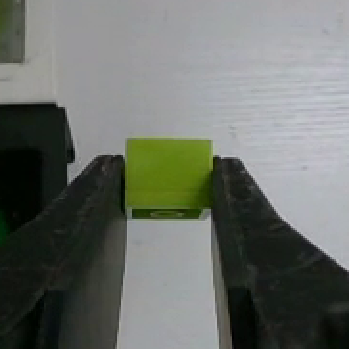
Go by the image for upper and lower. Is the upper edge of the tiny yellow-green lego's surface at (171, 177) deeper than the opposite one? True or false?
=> True
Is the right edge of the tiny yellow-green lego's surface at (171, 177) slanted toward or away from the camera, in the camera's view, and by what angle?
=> 2° toward
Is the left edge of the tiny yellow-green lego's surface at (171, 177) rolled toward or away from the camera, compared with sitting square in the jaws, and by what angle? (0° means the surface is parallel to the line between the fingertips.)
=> 0°
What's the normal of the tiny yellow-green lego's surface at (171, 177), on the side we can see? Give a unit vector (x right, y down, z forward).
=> [-0.04, -0.24, -0.97]
